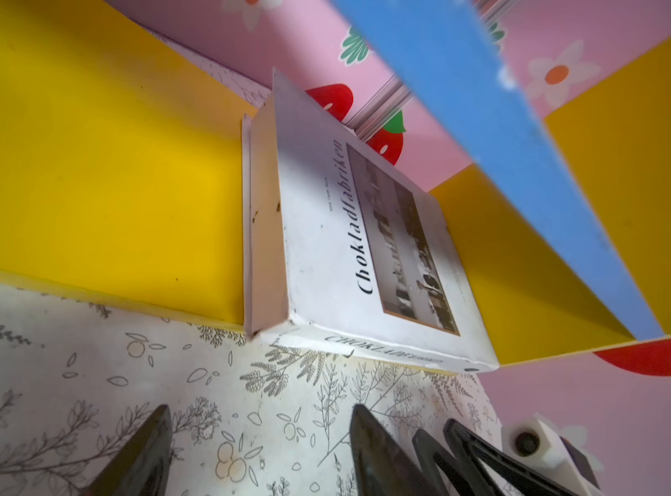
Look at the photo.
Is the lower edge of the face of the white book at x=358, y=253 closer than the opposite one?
Yes.

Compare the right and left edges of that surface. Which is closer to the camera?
The left edge.

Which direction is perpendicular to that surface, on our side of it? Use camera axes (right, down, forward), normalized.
[0.74, -0.42, -0.53]

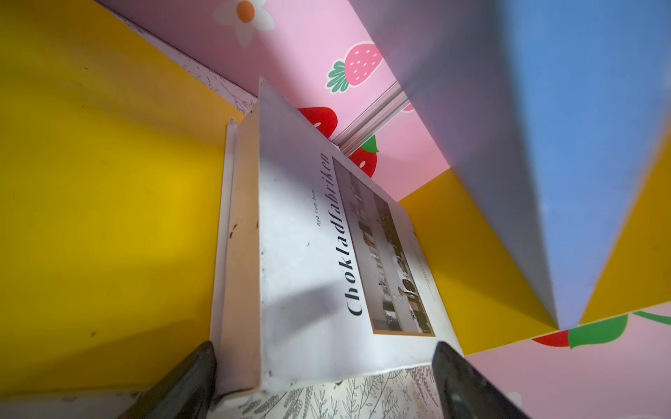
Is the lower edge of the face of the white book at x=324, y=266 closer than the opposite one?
Yes.

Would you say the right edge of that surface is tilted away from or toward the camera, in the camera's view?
Away from the camera.

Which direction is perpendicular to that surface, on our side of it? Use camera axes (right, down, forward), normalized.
[0.76, -0.48, -0.45]

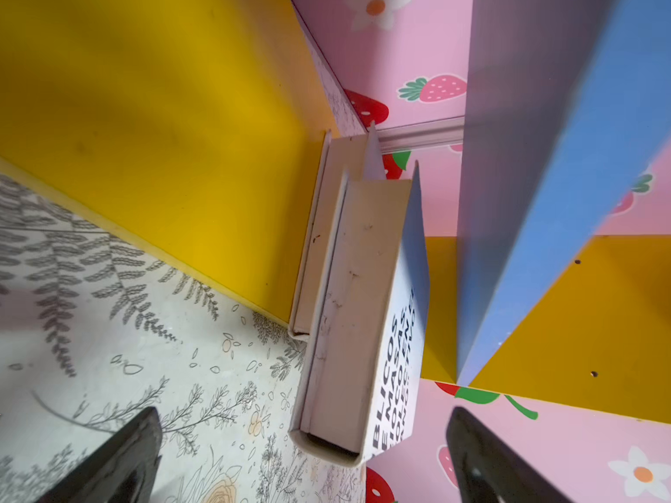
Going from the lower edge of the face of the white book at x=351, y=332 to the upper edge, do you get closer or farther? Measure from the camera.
Farther.

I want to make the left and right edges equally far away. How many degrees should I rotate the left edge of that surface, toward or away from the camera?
Turn it toward the camera by 13°.

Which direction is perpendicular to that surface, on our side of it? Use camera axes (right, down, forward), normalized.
[-0.28, -0.40, -0.87]

